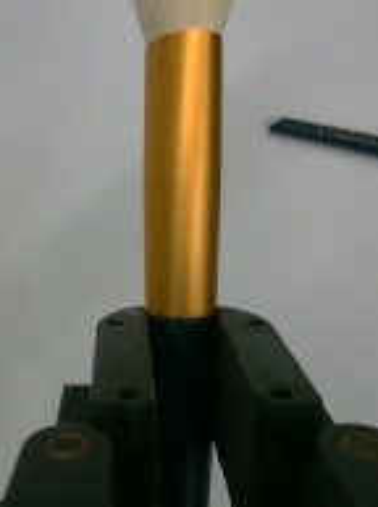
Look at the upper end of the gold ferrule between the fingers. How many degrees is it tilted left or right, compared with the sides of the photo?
0°
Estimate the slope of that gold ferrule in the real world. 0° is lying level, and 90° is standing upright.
18°
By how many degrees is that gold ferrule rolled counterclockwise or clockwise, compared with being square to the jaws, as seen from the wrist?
counterclockwise by 1°
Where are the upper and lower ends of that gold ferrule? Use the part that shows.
(x=180, y=30) and (x=182, y=316)
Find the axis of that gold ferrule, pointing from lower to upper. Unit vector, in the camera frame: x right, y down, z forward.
[-0.01, -1.00, -0.06]
